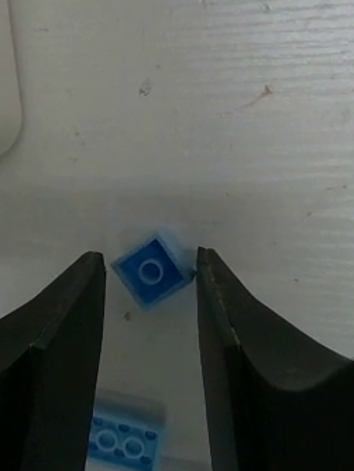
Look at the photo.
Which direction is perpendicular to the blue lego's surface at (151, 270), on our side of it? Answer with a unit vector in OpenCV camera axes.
(-0.17, 0.16, -0.97)
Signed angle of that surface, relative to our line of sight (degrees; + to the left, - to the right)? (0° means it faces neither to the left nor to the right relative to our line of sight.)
13
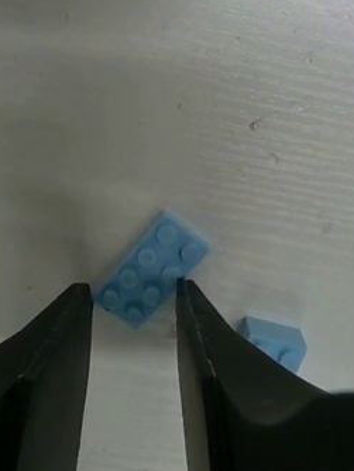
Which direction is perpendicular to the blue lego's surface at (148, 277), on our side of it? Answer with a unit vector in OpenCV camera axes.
(0.01, 0.34, -0.94)
